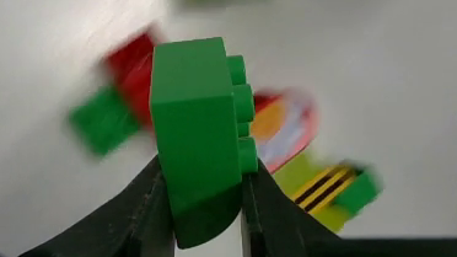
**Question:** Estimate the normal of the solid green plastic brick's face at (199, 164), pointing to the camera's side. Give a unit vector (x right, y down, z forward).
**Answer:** (0.07, 0.59, -0.81)

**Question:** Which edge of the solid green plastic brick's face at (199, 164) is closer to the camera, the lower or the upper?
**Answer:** the upper edge

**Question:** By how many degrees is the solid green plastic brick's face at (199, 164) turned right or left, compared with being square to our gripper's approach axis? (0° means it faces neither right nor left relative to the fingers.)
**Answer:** 4 deg right

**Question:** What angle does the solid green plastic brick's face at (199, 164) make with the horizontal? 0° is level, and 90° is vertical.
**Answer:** 35 deg

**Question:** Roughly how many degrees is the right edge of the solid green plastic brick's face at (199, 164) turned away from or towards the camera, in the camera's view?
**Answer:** 1 deg away from the camera

